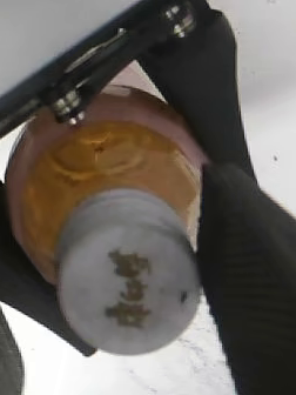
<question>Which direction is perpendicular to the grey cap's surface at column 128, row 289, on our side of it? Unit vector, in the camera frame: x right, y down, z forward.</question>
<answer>(0.09, 0.26, -0.96)</answer>
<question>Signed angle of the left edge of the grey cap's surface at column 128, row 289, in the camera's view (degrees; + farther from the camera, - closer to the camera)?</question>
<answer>-4</answer>
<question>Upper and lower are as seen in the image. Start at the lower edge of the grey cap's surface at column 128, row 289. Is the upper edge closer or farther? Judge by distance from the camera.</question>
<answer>Closer</answer>
